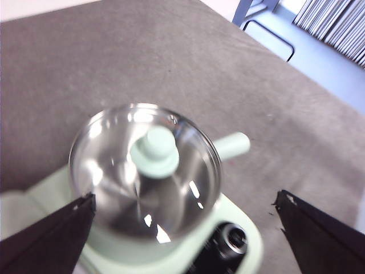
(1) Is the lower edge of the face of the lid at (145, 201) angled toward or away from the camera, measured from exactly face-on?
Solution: toward
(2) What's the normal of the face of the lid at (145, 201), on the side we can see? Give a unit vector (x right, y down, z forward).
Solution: [0.24, -0.65, -0.72]
